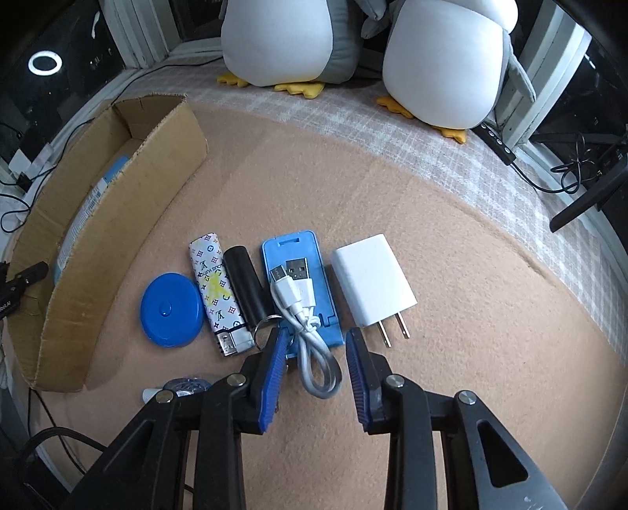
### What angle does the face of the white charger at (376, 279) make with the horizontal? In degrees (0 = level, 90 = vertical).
2°

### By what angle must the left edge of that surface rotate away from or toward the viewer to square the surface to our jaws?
turn it 2° toward the viewer

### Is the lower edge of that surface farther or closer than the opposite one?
closer

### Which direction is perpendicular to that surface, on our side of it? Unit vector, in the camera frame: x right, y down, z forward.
(-0.04, -0.37, -0.93)

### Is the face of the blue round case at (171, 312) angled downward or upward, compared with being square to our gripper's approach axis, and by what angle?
32° up

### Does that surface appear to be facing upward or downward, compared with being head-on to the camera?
up

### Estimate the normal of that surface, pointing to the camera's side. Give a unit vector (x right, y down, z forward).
(0.04, -0.36, -0.93)

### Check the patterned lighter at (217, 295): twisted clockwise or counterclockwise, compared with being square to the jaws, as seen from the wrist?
CCW

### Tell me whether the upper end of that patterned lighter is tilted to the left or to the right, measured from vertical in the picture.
left

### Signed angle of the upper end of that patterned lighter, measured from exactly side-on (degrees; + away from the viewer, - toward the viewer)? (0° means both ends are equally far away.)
20

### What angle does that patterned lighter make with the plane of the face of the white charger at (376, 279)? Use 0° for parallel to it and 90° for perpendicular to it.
2°

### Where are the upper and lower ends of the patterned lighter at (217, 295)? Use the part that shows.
(201, 236) and (238, 354)

